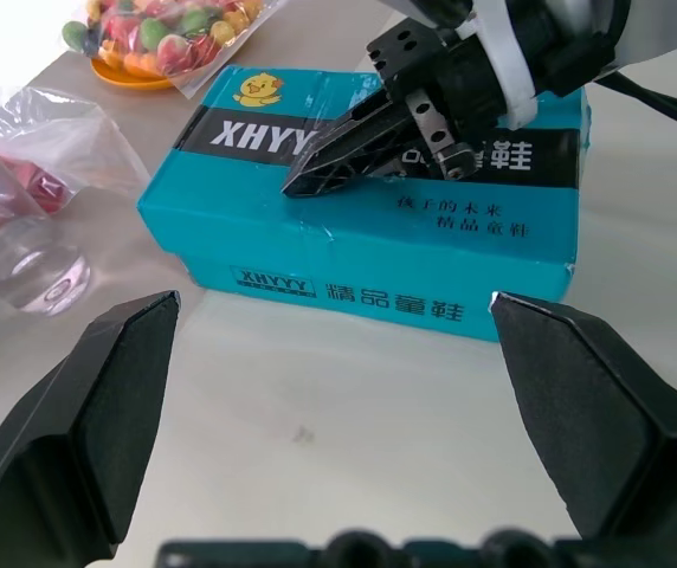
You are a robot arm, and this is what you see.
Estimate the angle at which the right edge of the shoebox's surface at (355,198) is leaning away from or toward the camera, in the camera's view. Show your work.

Normal (right, down, forward): (-0.12, -0.55, -0.83)
Result: 7° toward

